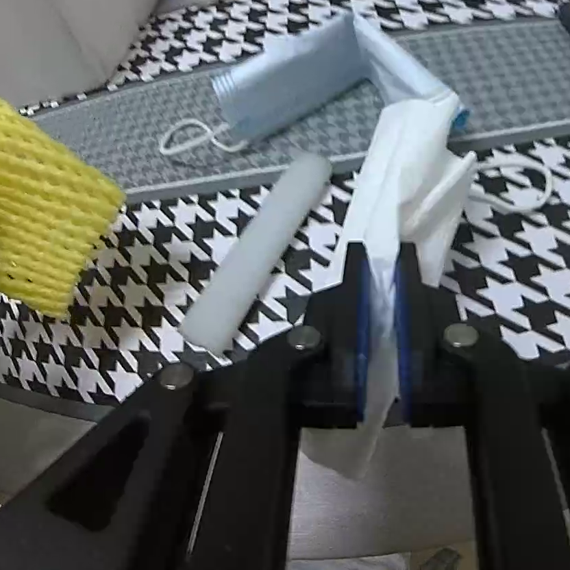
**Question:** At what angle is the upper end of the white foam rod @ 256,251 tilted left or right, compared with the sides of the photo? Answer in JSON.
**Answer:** {"direction": "right", "degrees": 32}

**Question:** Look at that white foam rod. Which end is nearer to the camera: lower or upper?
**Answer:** lower

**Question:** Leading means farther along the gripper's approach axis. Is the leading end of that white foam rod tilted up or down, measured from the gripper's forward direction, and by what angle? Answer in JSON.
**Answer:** {"direction": "up", "degrees": 35}

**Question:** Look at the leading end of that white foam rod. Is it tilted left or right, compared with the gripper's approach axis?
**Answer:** right

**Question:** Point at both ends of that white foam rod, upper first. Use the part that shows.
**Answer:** 319,153 and 196,348

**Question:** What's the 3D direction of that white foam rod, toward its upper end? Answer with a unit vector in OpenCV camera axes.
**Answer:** (0.49, -0.84, 0.24)

